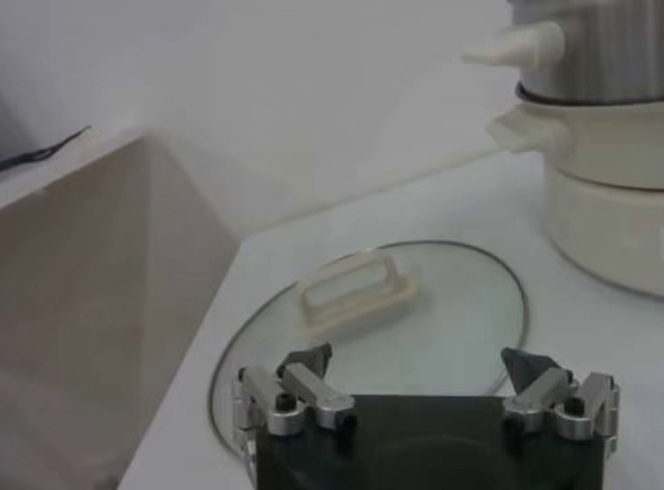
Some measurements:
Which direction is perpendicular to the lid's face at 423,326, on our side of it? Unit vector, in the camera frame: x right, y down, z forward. x=-0.35, y=-0.84, z=-0.42
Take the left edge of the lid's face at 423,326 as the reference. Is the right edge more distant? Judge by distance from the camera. No.
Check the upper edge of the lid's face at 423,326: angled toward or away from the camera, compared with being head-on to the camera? Away.
